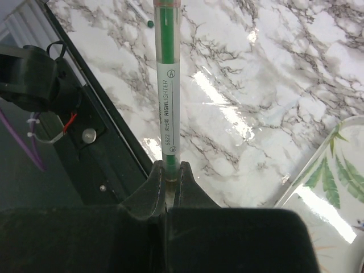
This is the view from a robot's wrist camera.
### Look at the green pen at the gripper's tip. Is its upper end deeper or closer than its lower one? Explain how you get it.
Ends: upper column 166, row 0; lower column 171, row 181
Axis, lower to upper (right, down, forward): (0.00, -0.84, -0.55)
Result: closer

